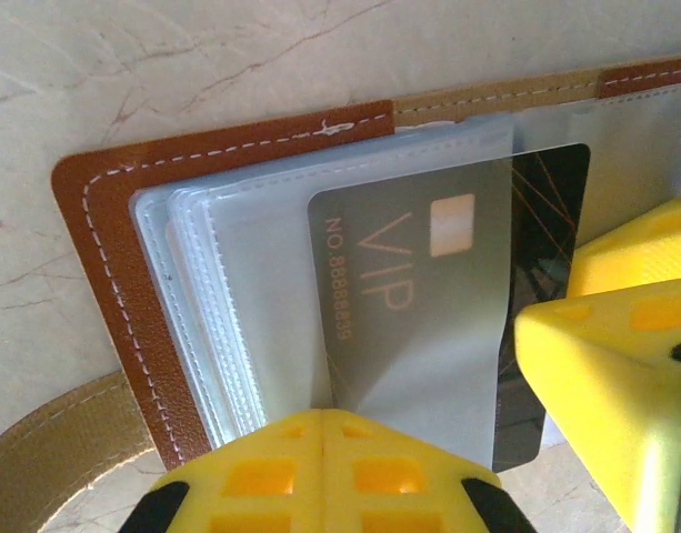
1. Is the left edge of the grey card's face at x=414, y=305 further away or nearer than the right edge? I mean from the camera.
Nearer.
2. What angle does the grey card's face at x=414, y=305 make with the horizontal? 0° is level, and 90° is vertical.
2°.
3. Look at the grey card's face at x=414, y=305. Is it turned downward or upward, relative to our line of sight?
Down.
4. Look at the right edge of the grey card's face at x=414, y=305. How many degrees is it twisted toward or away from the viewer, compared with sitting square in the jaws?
Away by 17°.
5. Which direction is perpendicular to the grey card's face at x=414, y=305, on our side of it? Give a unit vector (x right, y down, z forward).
x=0.34, y=0.37, z=-0.87
